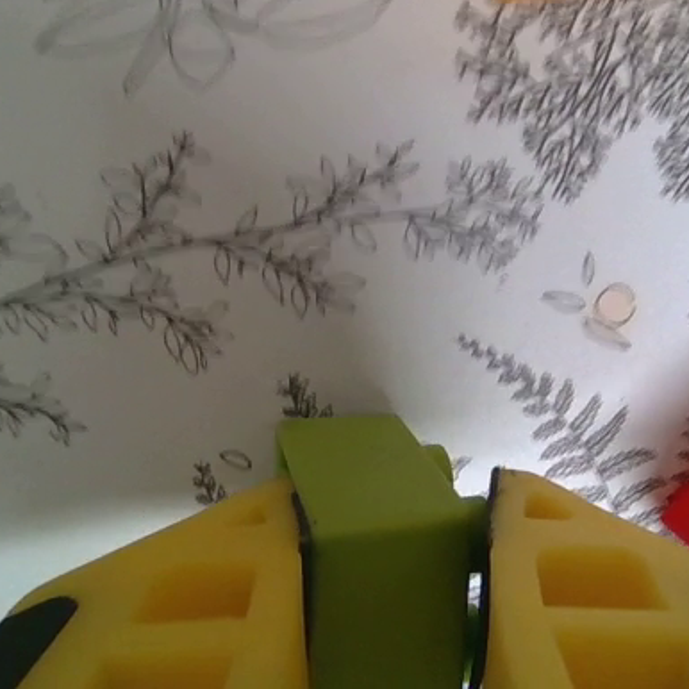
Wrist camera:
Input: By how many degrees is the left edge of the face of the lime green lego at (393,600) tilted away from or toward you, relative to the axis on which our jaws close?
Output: Toward me by 18°
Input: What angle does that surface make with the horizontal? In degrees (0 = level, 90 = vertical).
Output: 6°
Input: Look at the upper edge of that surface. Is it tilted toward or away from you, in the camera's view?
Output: Toward me
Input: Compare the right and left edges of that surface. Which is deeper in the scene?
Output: The right edge
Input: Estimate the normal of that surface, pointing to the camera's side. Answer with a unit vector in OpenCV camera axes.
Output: [0.26, 0.29, -0.92]
